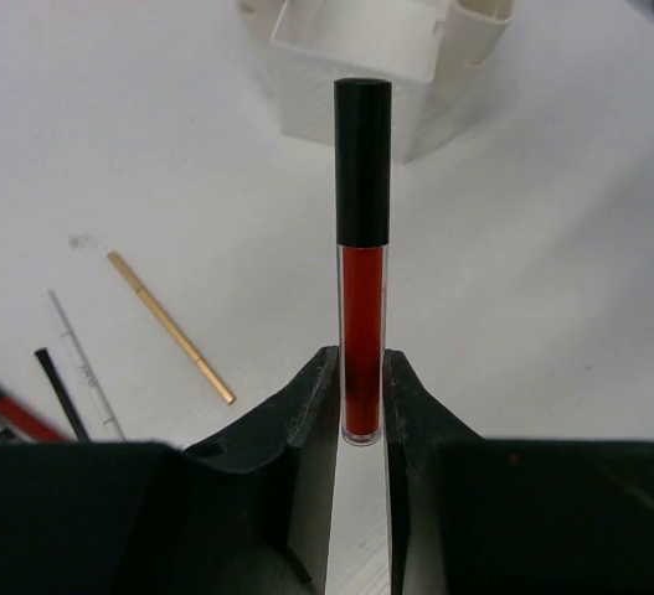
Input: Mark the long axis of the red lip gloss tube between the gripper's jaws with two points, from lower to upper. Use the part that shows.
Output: (x=360, y=445) and (x=364, y=79)
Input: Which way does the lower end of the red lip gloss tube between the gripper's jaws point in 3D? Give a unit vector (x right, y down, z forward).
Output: x=0.02, y=0.90, z=0.43
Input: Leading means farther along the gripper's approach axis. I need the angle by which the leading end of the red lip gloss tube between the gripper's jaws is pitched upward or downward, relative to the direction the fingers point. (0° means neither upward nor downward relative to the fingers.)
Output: 66° upward.
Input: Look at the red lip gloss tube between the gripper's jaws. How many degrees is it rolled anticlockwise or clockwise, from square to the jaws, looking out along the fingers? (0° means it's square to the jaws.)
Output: 2° clockwise.
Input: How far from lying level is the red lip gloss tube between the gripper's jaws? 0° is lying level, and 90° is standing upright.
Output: 45°.
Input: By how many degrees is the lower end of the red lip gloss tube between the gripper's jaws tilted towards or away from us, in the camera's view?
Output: 25° away from us.
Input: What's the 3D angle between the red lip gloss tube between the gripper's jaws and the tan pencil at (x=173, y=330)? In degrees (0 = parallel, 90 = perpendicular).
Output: 56°.
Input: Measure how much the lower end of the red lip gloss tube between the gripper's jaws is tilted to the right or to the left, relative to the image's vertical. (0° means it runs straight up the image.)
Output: 1° to the left.
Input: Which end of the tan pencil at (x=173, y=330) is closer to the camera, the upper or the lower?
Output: The lower end.
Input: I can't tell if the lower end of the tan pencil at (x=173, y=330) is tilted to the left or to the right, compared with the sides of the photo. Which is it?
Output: To the right.
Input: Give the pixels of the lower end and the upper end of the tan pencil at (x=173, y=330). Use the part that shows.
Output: (x=233, y=402) and (x=110, y=252)
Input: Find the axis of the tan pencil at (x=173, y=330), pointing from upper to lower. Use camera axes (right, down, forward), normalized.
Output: x=0.65, y=0.72, z=-0.23
